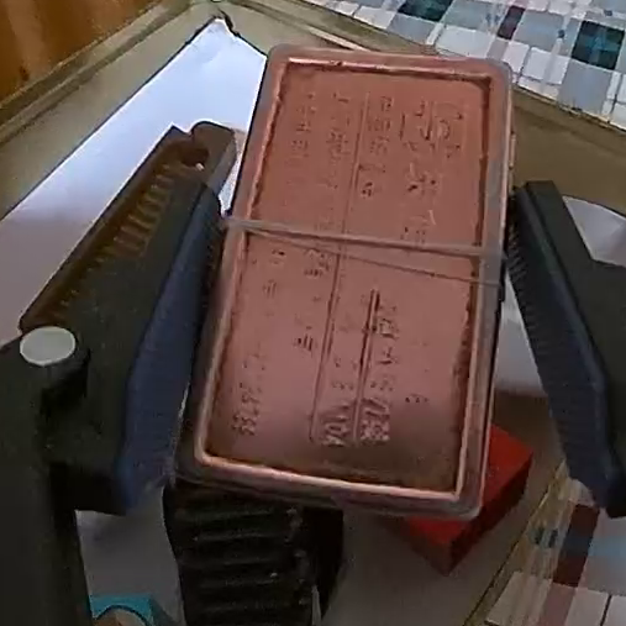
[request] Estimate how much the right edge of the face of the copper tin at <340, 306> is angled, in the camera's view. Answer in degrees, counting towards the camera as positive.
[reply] 5
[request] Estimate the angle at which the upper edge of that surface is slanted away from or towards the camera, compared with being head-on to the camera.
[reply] 14° away from the camera
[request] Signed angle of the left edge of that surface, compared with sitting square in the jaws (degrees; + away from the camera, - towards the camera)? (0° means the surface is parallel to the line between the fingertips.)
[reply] 4
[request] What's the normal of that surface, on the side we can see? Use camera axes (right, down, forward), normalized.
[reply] (-0.12, -0.23, -0.97)
